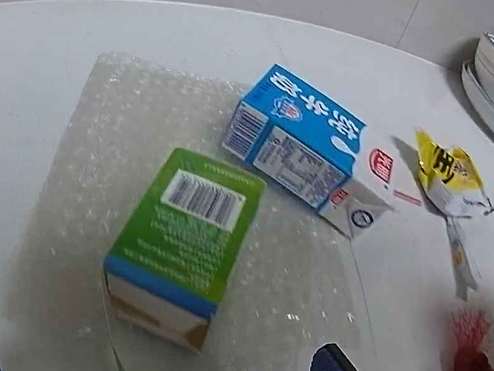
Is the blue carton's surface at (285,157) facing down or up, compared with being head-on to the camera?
Down
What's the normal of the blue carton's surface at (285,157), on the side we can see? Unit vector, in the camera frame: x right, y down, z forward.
[-0.40, 0.59, -0.71]
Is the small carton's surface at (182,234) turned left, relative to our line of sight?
No
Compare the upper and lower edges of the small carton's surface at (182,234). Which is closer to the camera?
The lower edge
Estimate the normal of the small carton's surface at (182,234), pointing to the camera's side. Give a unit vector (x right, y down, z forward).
[0.29, -0.62, -0.73]
